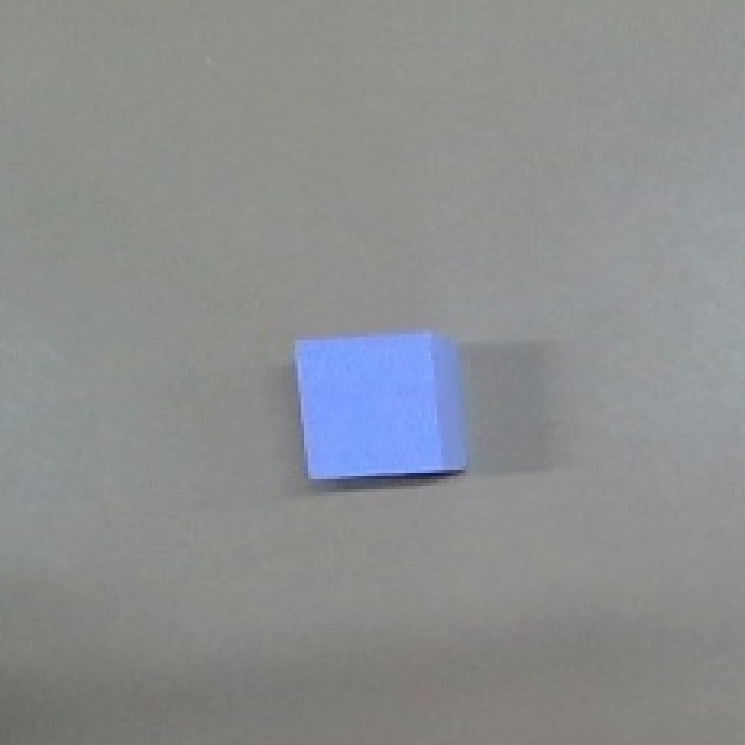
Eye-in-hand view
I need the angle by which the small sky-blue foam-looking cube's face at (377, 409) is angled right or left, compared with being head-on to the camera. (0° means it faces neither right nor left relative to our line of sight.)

15 degrees left

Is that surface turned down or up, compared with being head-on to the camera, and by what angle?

2 degrees up

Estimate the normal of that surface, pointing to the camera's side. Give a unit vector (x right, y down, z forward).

x=-0.27, y=-0.06, z=-0.96

